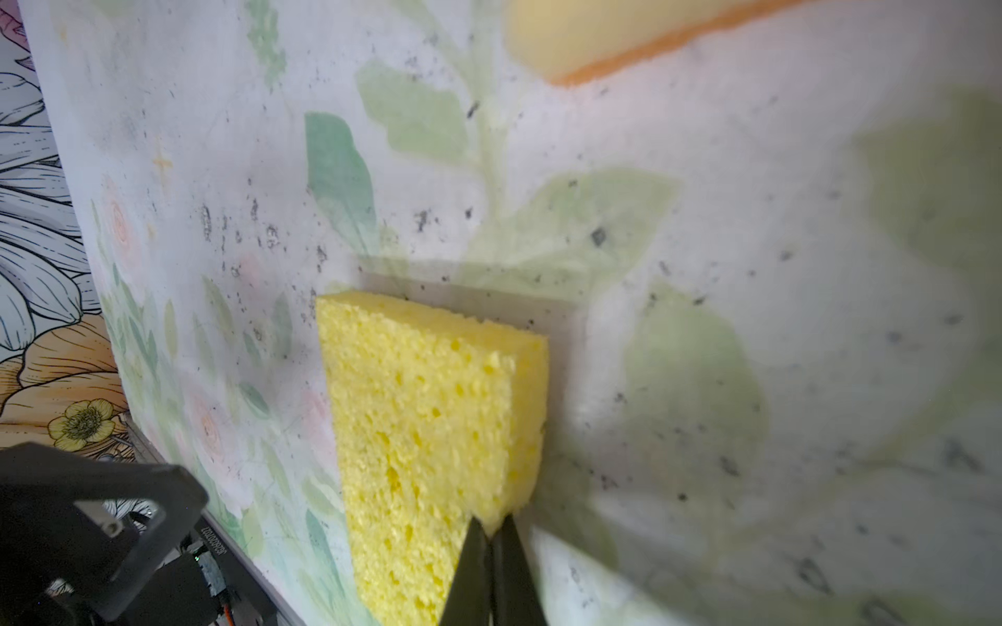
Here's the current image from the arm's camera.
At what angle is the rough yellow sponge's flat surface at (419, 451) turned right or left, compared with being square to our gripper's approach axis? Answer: 38 degrees left
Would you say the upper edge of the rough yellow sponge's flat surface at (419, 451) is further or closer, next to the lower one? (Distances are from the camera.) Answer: closer
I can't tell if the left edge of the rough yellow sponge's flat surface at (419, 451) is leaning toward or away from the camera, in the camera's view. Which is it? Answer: away from the camera
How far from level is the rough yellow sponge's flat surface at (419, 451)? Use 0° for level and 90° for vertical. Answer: 3 degrees
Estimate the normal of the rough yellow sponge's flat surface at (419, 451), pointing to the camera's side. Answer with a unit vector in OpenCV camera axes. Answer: (-0.58, 0.18, -0.79)
